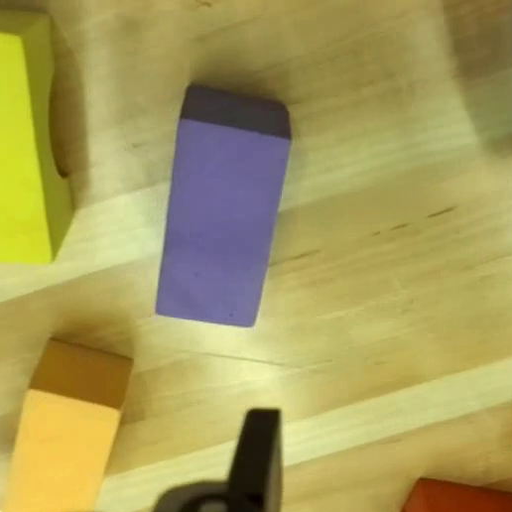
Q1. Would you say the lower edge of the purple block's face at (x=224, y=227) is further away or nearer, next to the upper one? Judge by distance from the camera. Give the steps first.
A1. Normal (right, down, forward): [0.02, 0.46, -0.89]
Result: Further away

